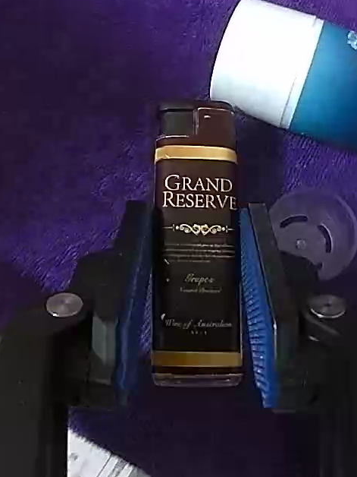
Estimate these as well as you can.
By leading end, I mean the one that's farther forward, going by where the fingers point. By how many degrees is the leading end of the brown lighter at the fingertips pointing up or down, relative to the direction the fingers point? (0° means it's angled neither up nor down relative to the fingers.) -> Up by 46°
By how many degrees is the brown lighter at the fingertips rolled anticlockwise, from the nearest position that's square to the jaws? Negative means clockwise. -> -1
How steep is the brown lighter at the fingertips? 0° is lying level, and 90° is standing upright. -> 3°
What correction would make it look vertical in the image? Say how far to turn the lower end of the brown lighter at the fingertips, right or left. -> Turn it right by 1°
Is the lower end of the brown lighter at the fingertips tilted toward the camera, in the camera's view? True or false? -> True
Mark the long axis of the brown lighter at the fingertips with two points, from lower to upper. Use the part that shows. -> <193, 387> and <197, 101>
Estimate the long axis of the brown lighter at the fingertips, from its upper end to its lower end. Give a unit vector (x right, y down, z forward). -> [-0.03, 0.98, -0.21]
